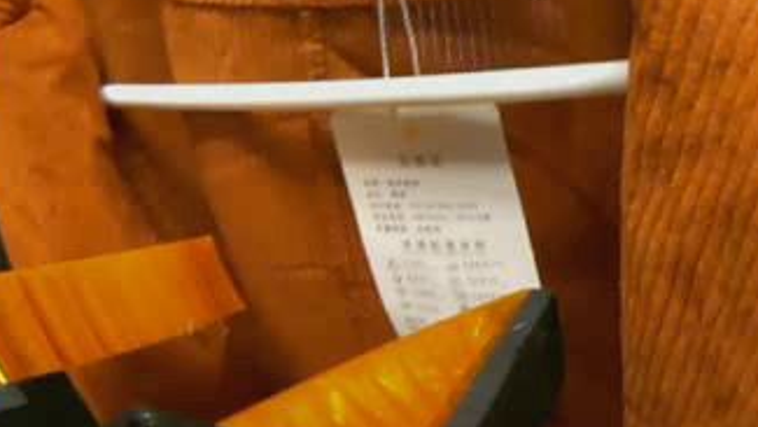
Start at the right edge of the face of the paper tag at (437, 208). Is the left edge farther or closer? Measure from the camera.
farther
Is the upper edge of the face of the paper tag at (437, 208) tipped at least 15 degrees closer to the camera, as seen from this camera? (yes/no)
yes
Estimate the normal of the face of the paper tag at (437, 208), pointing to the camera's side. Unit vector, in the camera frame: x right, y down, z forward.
[-0.49, 0.37, -0.79]
